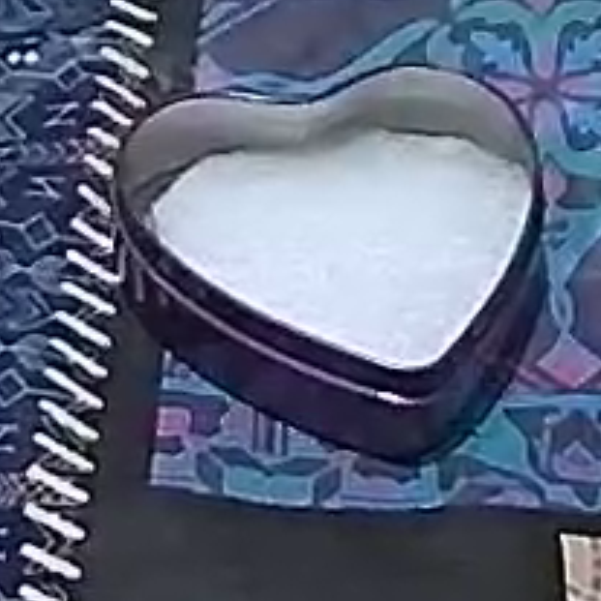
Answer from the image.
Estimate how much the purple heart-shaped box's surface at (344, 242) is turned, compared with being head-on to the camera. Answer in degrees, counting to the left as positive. 7
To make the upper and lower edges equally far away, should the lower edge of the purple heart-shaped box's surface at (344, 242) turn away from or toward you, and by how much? turn it away from me by 45°
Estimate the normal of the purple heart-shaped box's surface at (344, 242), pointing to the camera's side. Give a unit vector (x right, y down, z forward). x=-0.10, y=-0.68, z=-0.73
